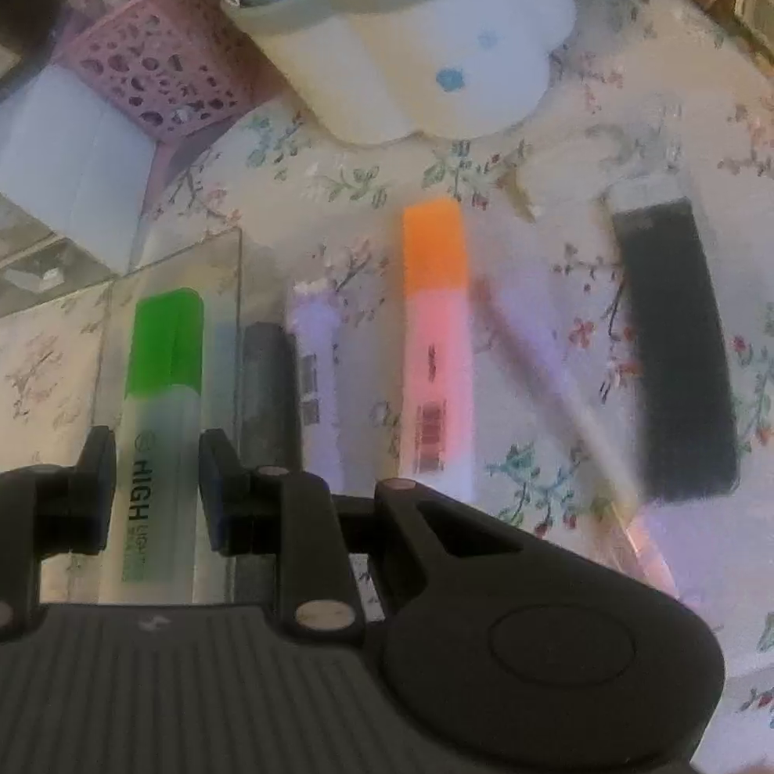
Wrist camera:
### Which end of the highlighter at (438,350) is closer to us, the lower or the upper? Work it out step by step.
Ends: upper (434,199); lower (429,502)
Axis, lower to upper (right, down, forward): (0.06, -0.94, 0.34)
Result: the lower end

